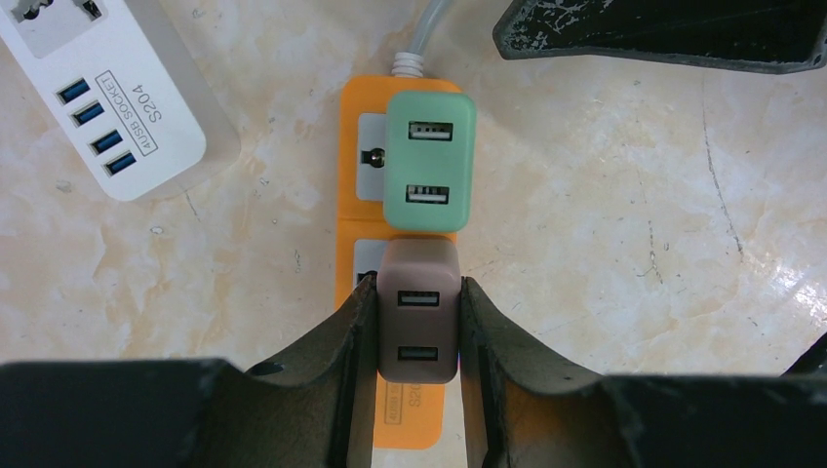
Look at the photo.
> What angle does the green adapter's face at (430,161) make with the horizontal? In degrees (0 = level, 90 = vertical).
0°
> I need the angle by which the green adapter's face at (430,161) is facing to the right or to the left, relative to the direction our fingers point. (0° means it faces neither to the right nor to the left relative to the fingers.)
left by 1°
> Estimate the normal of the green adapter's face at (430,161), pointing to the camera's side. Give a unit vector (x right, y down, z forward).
[-0.02, 0.18, -0.98]
